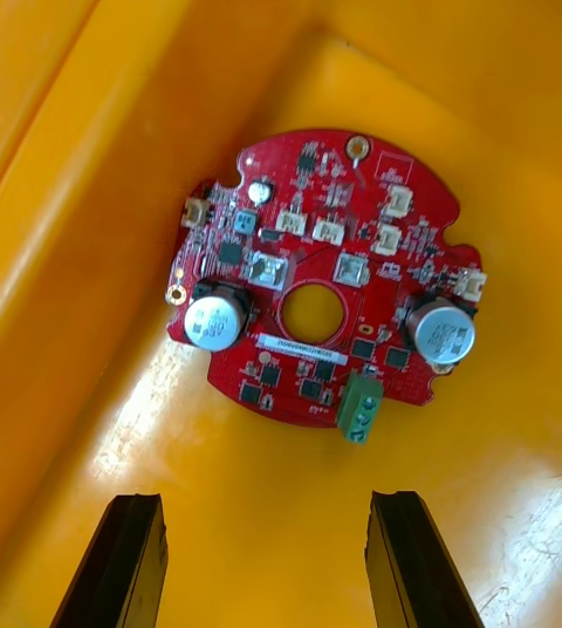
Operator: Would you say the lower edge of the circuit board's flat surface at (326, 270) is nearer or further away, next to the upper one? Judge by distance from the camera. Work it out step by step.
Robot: Normal (right, down, forward): x=-0.06, y=0.25, z=-0.97
Result: further away
